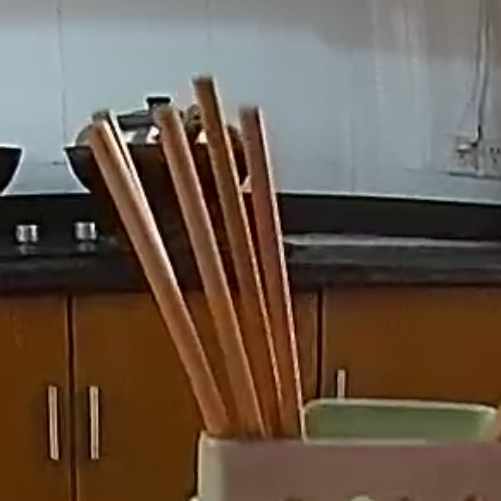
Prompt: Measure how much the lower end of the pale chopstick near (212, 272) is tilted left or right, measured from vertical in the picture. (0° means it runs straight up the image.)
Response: 15° right

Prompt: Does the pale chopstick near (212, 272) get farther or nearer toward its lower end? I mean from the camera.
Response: farther

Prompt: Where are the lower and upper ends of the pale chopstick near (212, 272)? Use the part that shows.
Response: (256, 438) and (164, 108)

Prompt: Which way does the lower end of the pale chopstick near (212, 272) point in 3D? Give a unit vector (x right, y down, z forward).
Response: (0.20, 0.84, 0.50)

